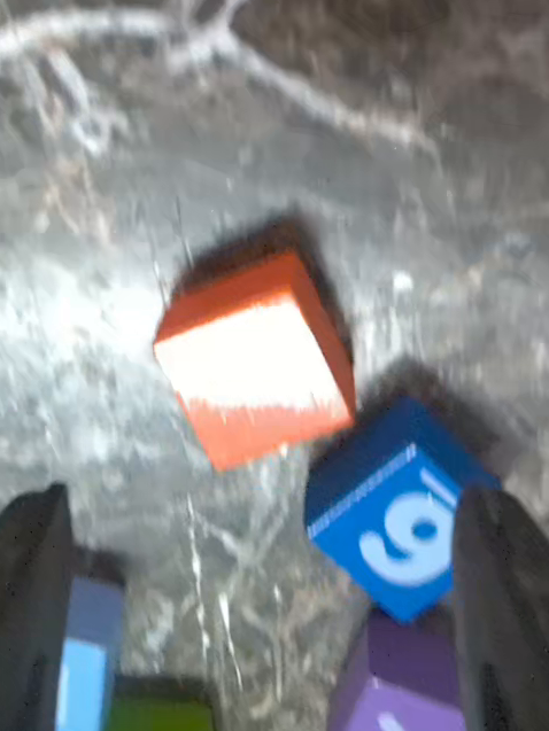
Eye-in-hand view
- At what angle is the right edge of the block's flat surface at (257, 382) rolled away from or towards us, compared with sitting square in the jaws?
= Towards by 6°
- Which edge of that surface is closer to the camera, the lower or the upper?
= Upper
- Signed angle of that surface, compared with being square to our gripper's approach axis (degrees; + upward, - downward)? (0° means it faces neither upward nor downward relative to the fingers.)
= 9
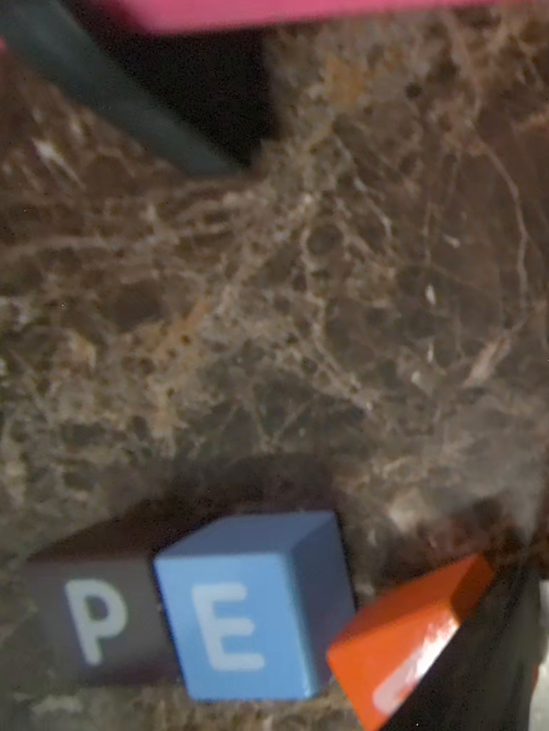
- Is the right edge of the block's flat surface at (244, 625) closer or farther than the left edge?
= Closer
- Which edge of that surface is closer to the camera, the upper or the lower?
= Upper
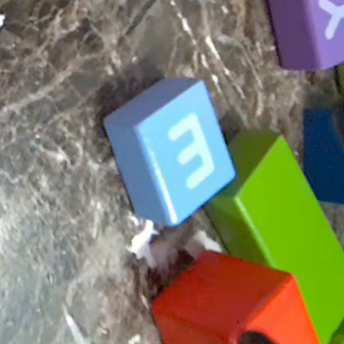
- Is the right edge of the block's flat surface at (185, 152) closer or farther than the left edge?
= Farther
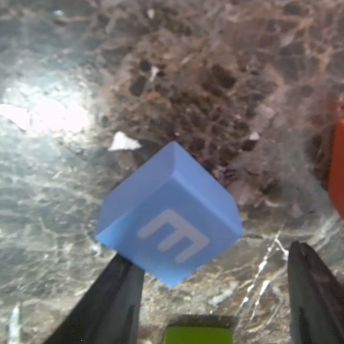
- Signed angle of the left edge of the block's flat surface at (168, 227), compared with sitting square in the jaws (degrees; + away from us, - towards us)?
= -7
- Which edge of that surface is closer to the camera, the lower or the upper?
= Upper
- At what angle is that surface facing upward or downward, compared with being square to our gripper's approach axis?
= Up by 2°
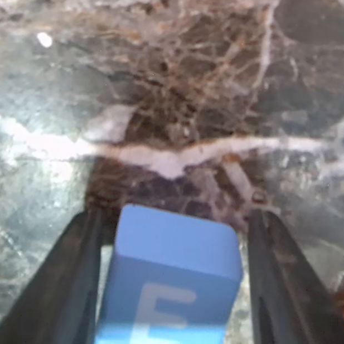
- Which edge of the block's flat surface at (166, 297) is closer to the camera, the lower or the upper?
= Upper
